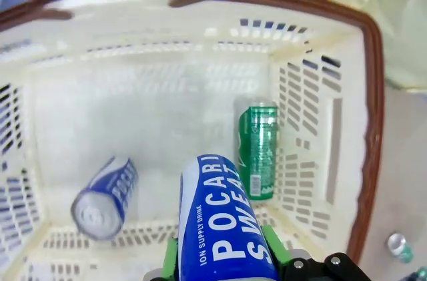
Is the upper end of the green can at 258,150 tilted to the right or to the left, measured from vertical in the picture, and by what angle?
1 degree to the right
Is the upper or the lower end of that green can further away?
the lower end
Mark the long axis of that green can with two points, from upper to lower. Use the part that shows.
258,100 and 257,200
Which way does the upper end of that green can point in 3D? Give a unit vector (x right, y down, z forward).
(-0.02, -0.99, -0.14)
